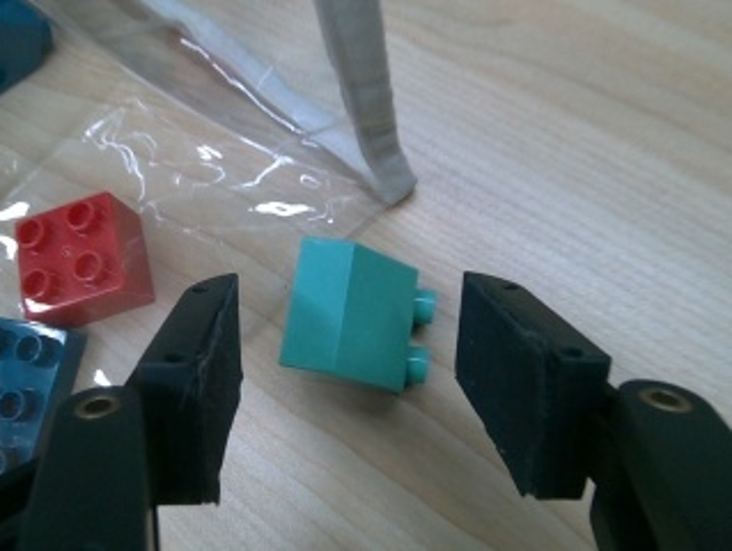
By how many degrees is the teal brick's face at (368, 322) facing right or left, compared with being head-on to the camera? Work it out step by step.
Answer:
Normal (right, down, forward): x=0.68, y=-0.06, z=-0.73
Result: Right by 43 degrees
